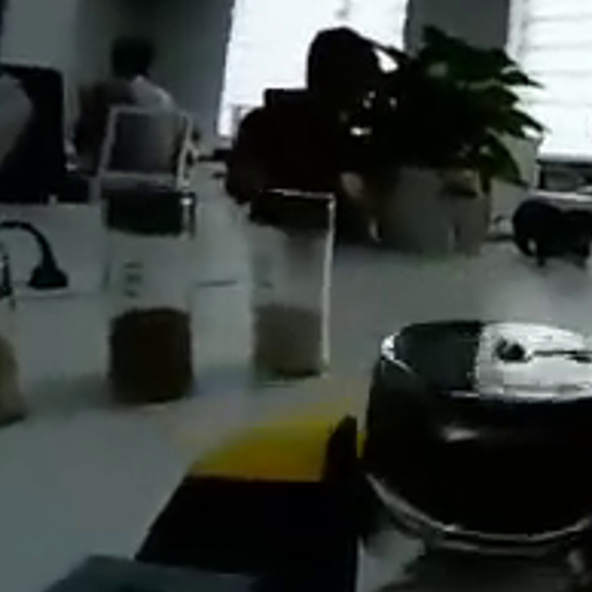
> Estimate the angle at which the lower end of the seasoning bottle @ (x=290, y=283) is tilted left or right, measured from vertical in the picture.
0 deg.
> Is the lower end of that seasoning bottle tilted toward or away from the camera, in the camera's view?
Away.
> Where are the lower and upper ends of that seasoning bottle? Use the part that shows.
(x=291, y=376) and (x=291, y=191)
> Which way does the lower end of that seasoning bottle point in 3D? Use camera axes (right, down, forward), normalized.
x=-0.01, y=0.97, z=0.24
